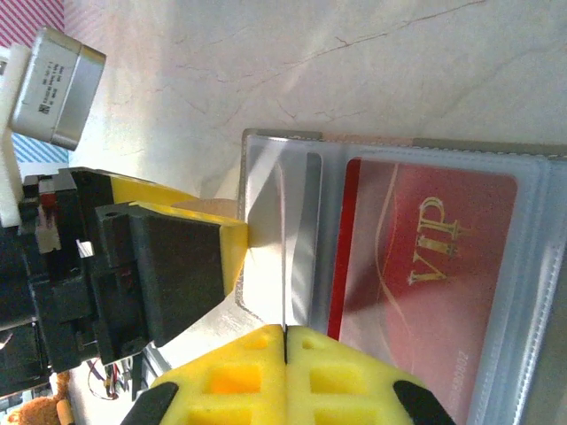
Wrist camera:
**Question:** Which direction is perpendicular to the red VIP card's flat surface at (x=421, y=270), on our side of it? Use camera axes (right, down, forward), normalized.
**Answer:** x=-0.73, y=0.07, z=-0.68

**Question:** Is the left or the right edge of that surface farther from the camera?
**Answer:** left

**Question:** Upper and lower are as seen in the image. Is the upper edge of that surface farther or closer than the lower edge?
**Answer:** closer

